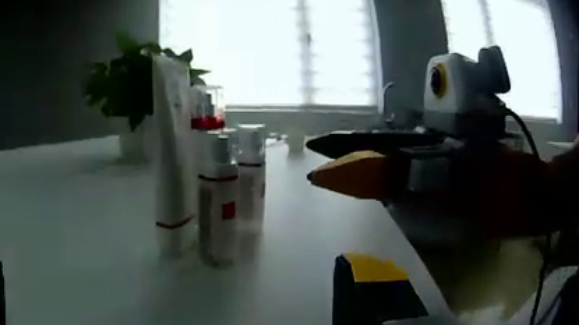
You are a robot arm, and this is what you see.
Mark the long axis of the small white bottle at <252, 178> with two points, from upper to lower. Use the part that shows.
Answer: <251, 124> and <250, 232>
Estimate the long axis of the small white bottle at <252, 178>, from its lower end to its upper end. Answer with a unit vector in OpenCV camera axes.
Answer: x=0.00, y=-0.99, z=-0.11
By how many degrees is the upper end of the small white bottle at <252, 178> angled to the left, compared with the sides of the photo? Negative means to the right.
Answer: -1
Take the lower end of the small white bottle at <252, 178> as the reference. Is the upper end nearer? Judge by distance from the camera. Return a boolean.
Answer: true
